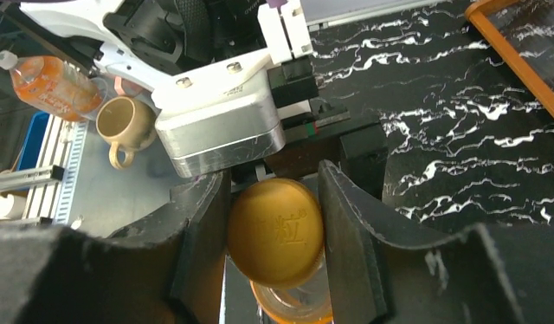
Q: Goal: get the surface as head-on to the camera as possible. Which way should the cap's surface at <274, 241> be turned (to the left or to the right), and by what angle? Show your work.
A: Normal (right, down, forward): x=-0.11, y=-0.08, z=-0.99
Result: Turn it right by 7 degrees
